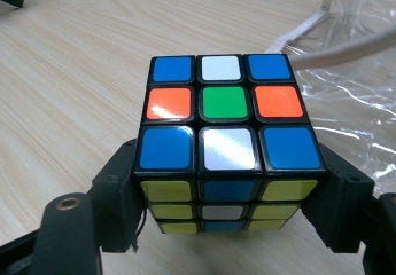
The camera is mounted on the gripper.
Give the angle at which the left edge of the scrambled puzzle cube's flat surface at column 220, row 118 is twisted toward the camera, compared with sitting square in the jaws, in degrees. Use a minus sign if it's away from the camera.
-4
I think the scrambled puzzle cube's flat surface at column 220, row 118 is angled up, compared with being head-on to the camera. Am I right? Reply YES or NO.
YES
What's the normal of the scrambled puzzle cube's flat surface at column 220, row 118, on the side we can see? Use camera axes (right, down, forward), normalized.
x=-0.06, y=-0.51, z=-0.86
